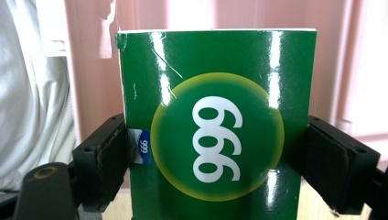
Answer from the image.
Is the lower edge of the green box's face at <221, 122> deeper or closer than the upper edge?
deeper
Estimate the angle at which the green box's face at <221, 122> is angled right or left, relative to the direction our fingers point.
left by 2 degrees
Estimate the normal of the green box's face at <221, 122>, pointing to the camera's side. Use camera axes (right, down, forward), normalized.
x=-0.03, y=0.20, z=-0.98
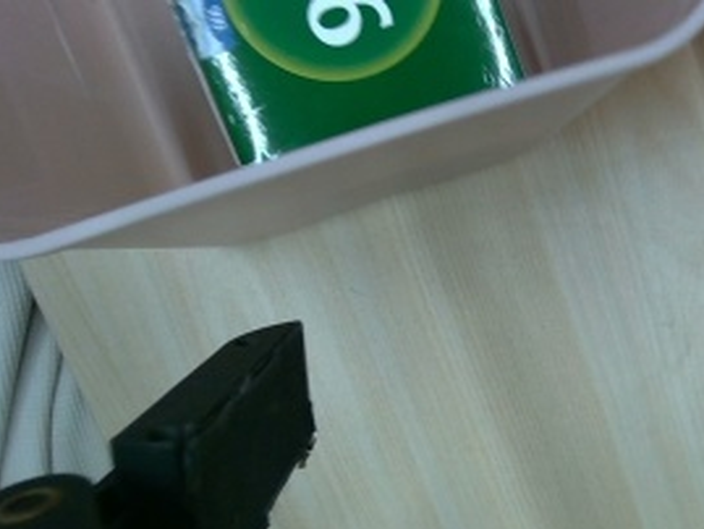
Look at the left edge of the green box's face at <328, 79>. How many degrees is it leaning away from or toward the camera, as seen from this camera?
away by 8 degrees
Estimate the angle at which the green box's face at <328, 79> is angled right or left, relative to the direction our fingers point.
right by 7 degrees
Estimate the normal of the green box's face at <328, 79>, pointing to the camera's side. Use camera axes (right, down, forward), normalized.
x=-0.11, y=0.07, z=-0.99
